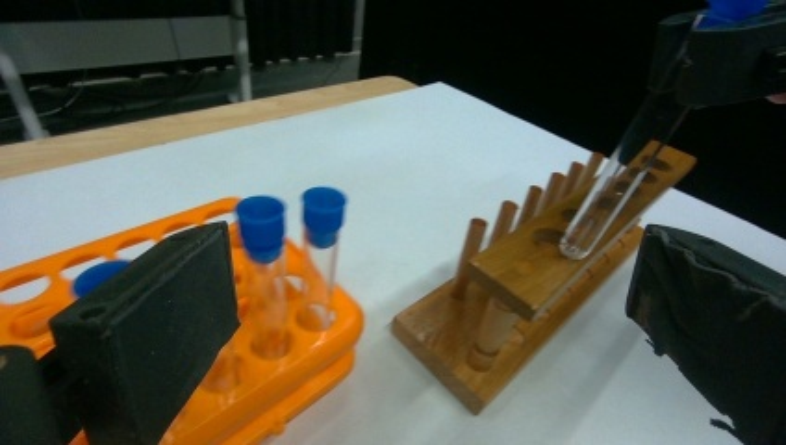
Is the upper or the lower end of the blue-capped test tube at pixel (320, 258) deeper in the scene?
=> Lower
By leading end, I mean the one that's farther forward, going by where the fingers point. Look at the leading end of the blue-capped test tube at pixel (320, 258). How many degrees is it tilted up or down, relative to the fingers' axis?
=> Down by 70 deg
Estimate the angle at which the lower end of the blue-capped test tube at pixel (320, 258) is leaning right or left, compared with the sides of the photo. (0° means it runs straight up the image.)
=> Left by 5 deg
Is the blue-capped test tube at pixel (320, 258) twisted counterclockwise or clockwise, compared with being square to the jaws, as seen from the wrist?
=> Clockwise
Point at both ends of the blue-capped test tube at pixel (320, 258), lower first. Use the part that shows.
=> (314, 330) and (325, 187)
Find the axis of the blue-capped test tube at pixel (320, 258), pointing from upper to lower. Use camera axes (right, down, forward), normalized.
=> x=-0.17, y=0.78, z=0.60
